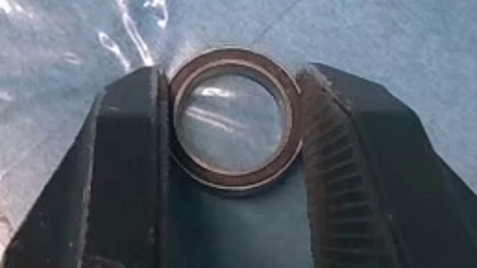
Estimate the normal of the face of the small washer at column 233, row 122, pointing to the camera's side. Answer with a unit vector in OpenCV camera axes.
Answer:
(0.22, -0.20, -0.95)
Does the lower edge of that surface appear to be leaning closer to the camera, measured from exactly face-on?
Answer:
Yes.
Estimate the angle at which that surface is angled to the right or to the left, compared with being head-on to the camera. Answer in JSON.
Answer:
{"direction": "right", "degrees": 13}
